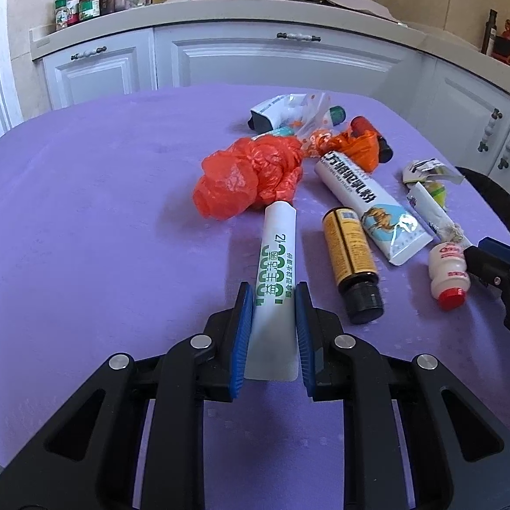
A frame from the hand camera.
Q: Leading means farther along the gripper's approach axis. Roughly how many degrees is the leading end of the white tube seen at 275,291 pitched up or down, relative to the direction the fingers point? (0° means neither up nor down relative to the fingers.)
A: 35° up
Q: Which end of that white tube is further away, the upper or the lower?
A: The upper end
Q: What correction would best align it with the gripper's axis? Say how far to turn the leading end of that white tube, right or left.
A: Turn it 2° left
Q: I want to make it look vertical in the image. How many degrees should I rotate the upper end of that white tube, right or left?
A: Turn it 2° left
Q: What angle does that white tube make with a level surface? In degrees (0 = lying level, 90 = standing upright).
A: 6°
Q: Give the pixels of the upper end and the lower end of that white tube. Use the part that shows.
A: 278,201 and 272,380
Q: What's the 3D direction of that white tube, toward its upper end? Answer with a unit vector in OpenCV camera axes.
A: x=0.08, y=-0.84, z=0.54
